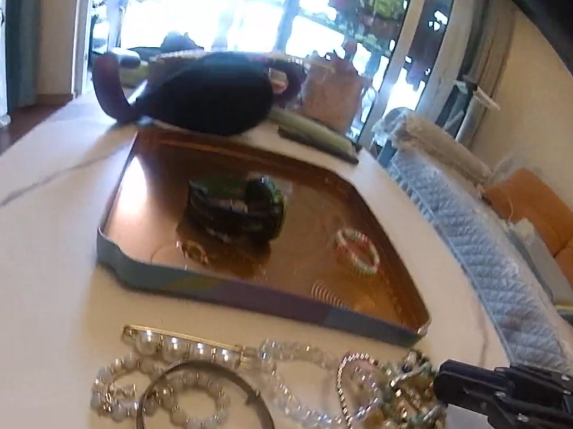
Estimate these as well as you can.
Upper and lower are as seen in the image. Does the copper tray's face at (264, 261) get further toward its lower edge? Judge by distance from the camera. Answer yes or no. No.
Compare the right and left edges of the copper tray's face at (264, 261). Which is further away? Right.
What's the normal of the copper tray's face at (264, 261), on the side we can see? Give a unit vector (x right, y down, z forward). x=0.38, y=-0.82, z=-0.43
